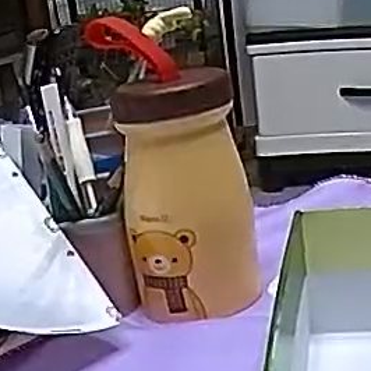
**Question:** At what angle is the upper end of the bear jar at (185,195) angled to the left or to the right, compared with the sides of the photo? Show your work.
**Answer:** Ends: upper (166,72); lower (205,319)
Result: To the left by 9°

